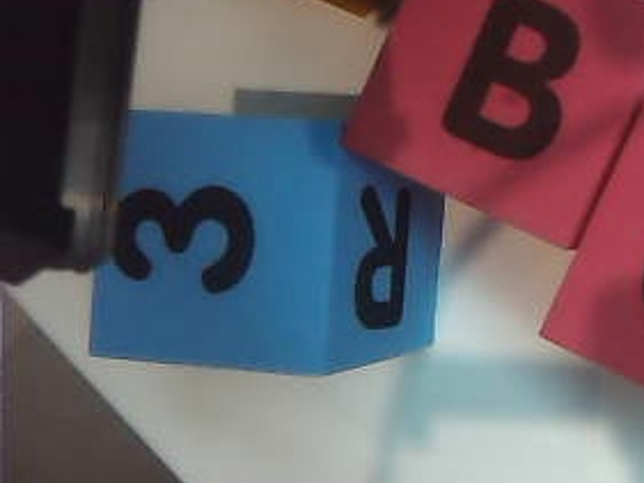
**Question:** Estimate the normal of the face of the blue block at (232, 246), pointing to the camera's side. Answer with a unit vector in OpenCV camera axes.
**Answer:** [-0.49, -0.01, -0.87]

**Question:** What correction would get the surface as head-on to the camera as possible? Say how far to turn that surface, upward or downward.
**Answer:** Turn it down by 1°

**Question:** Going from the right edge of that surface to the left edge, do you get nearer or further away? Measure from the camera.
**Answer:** Further away

